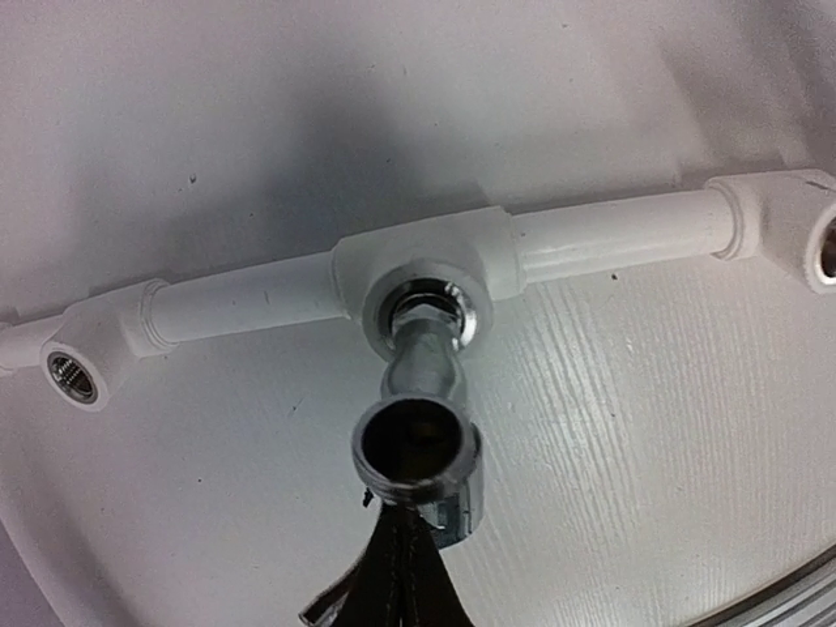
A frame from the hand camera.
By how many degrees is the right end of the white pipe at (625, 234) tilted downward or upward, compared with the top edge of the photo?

10° upward

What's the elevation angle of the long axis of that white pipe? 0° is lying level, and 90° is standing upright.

1°

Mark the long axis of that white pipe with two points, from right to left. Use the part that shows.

(732, 216) and (518, 254)

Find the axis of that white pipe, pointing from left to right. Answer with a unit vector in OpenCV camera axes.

x=0.97, y=-0.18, z=-0.15

